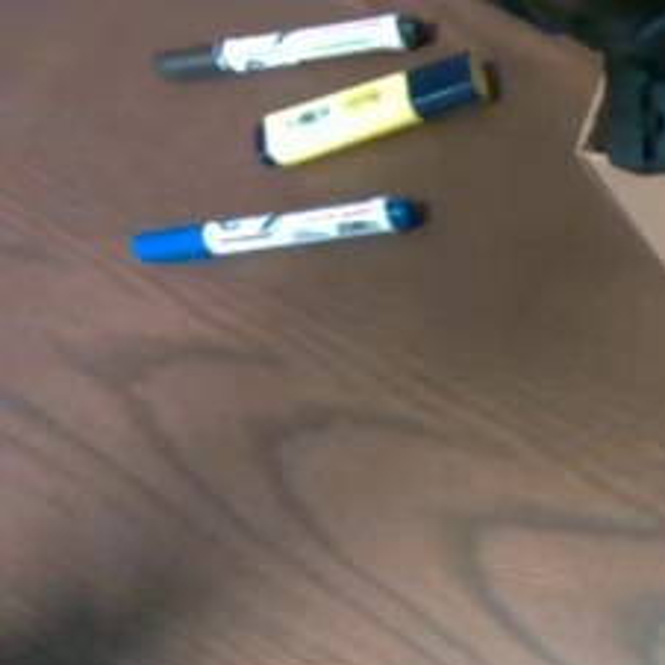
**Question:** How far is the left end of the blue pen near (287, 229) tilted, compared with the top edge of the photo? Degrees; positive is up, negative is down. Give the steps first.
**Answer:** Ends: left (132, 250); right (424, 210)
Result: -8

